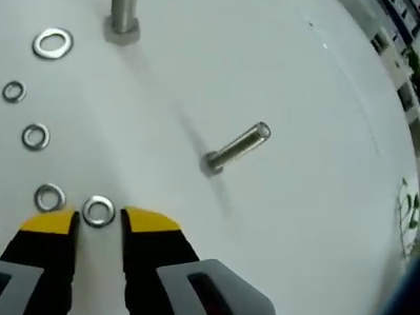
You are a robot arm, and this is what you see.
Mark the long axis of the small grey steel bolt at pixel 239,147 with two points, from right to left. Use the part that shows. 268,127 and 208,166
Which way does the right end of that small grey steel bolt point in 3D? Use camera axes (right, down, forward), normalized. [0.45, -0.27, -0.85]
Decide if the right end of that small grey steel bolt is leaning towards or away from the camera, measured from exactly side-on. Towards.
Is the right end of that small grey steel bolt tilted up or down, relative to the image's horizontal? Up.
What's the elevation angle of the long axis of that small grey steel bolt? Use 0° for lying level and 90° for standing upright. 89 degrees.
